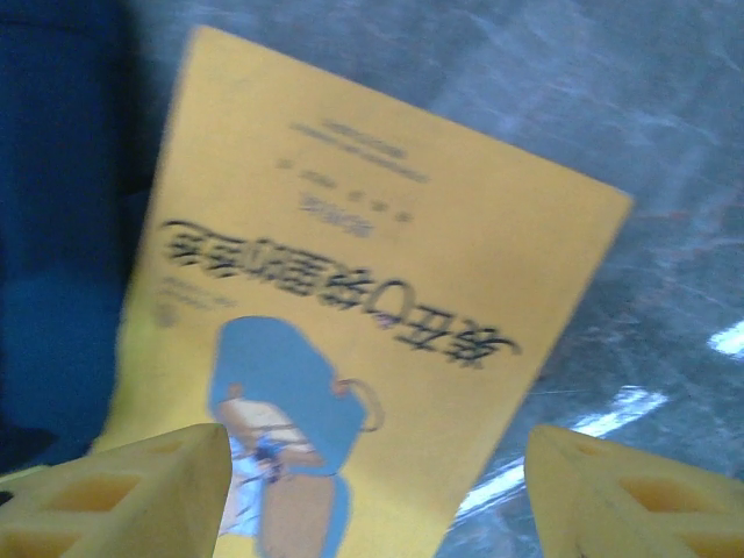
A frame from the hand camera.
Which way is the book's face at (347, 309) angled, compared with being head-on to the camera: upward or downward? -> Downward.
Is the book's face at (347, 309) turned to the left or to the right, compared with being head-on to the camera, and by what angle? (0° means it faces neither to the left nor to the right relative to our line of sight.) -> 23 degrees to the left.
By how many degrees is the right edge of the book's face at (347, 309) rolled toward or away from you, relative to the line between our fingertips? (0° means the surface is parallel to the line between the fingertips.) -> 18 degrees toward me.
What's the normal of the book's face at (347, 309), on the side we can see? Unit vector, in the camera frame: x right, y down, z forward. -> x=-0.33, y=0.18, z=-0.93
